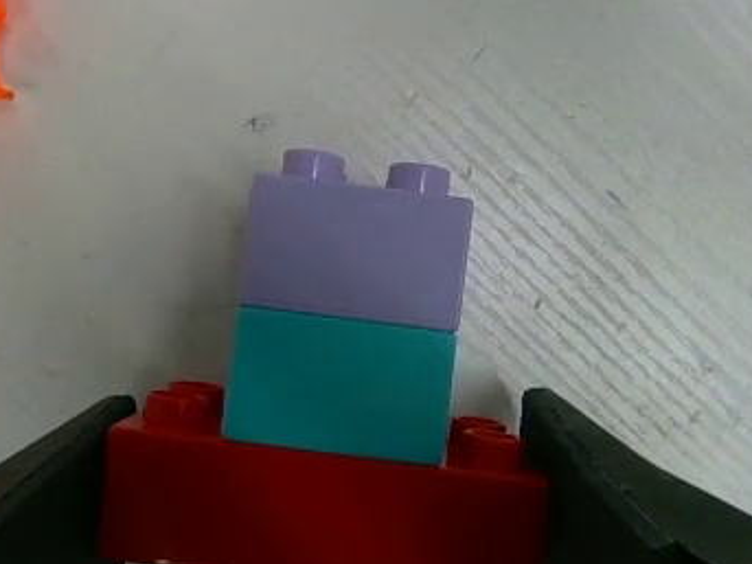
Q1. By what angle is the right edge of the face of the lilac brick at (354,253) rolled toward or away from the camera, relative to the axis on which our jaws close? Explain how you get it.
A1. Normal (right, down, forward): x=0.04, y=-0.06, z=-1.00
Line between the fingertips: x=1.00, y=-0.01, z=0.01
Result: 2° away from the camera.

